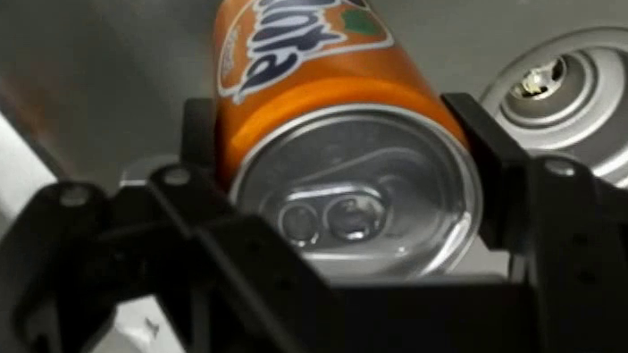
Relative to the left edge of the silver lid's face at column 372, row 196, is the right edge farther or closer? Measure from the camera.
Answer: Farther.
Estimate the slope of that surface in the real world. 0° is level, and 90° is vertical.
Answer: 11 degrees.
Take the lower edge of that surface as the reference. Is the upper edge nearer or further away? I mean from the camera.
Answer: Nearer.
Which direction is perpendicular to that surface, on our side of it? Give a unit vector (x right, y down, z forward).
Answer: (0.18, 0.50, -0.85)
